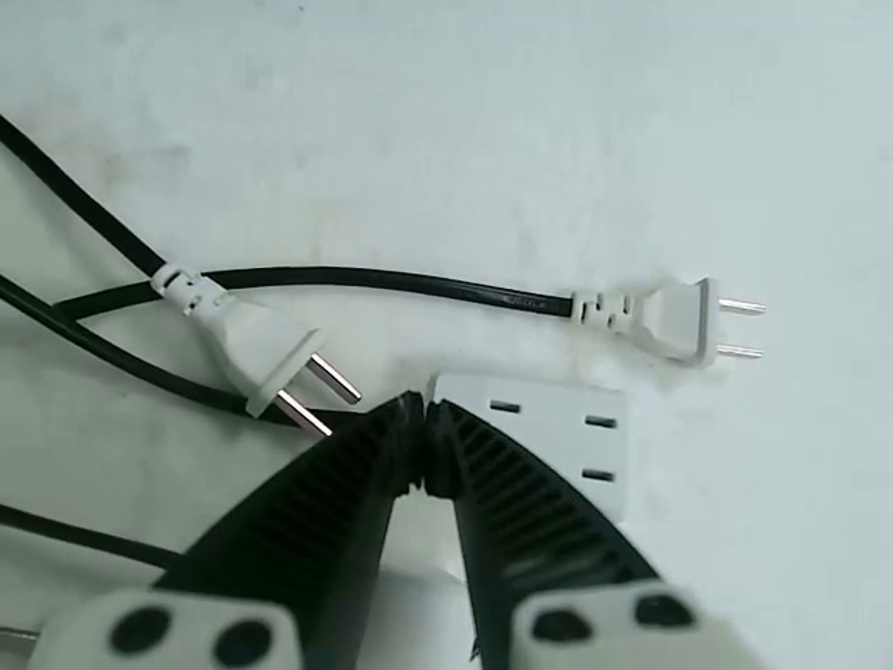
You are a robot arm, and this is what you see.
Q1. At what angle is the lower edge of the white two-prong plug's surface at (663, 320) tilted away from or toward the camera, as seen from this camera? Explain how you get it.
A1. Normal (right, down, forward): (-0.04, -0.10, -0.99)
Result: 8° toward the camera.

